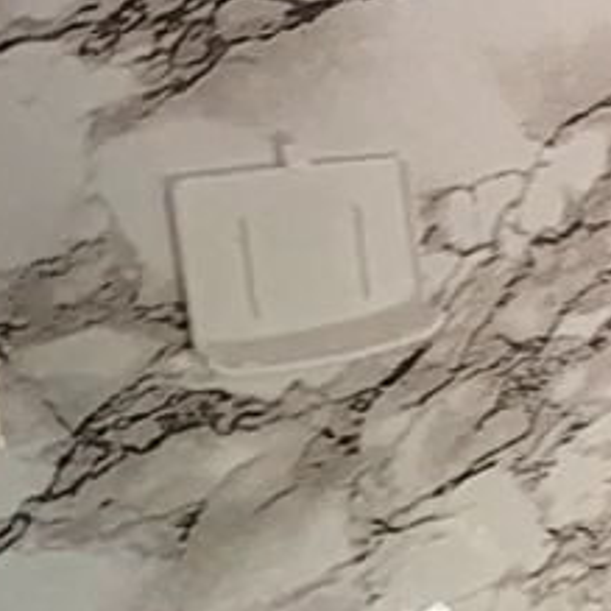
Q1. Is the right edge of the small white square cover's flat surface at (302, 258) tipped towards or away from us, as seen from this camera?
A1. Away

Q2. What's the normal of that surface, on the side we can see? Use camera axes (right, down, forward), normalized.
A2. [0.47, 0.02, -0.88]

